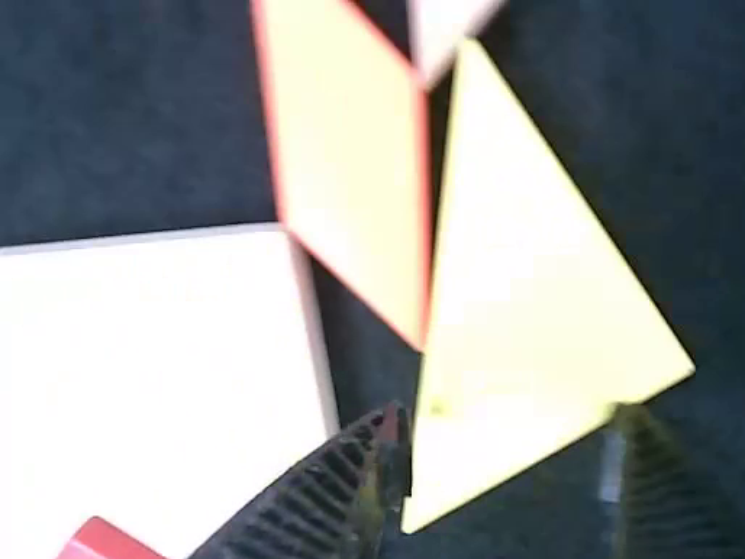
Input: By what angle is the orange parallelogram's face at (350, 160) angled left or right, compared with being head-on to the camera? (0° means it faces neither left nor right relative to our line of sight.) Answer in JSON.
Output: {"direction": "left", "degrees": 18}
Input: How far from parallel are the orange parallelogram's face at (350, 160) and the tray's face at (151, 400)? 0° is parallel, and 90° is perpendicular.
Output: 3°
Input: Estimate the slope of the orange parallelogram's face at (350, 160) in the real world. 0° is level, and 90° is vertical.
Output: 4°
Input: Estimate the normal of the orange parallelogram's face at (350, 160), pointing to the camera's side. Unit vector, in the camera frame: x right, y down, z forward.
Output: x=-0.27, y=0.29, z=-0.92
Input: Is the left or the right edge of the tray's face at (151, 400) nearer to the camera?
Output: The right edge
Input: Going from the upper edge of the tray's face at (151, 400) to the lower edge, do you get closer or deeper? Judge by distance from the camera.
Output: Deeper
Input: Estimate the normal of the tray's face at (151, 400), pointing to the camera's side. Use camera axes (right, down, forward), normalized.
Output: x=-0.22, y=0.31, z=-0.93
